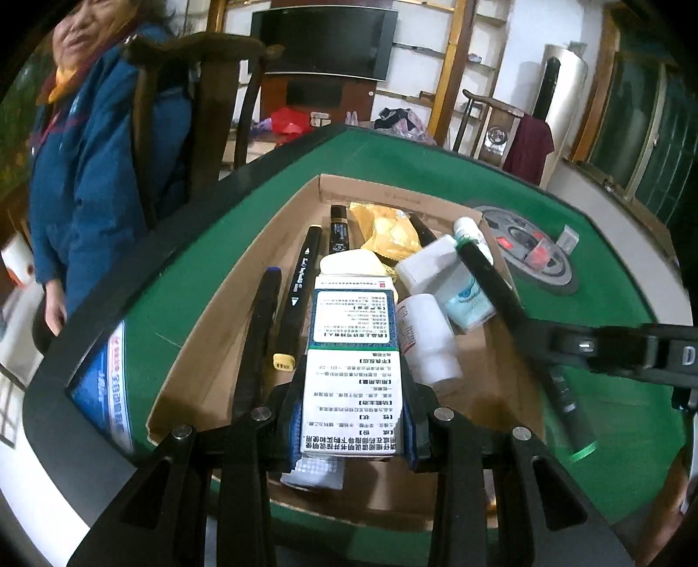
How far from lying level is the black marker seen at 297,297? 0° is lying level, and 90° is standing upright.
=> 1°
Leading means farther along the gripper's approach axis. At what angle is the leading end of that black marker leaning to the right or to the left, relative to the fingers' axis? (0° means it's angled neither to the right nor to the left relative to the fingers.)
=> 4° right
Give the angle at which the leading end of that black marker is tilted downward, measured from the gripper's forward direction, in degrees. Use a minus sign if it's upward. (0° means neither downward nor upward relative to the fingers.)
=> -32
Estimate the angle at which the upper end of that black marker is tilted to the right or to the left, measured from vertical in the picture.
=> 13° right
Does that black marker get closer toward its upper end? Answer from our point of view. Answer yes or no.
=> No
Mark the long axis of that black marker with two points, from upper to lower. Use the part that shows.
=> 316,225 and 281,370
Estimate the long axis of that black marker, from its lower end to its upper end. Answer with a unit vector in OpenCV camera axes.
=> [0.05, -0.71, 0.71]
